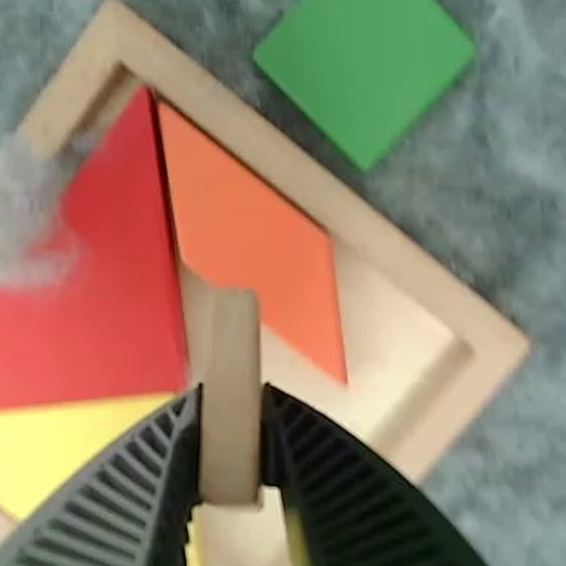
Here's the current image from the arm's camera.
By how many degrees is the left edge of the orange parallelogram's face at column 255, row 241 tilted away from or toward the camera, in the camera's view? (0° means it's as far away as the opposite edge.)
Away from the camera by 6 deg.
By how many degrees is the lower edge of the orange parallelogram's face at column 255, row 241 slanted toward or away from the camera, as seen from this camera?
Away from the camera by 4 deg.
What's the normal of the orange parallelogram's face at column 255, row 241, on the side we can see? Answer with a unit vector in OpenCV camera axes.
x=-0.05, y=0.12, z=-0.99
